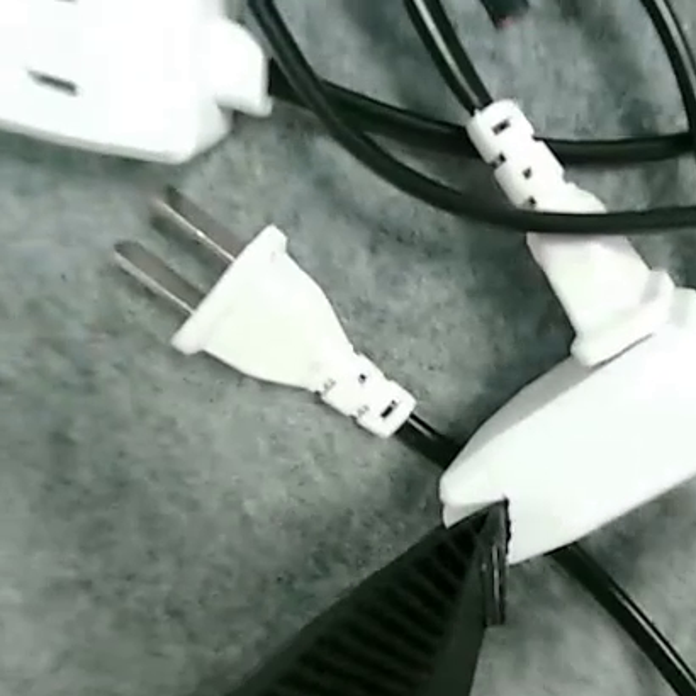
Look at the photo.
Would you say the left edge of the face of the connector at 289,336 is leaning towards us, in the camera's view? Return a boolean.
False
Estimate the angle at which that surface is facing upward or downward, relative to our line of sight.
19 deg downward
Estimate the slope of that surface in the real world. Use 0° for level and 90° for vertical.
3 deg
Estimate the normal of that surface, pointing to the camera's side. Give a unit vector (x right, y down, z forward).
[-0.24, 0.32, -0.92]
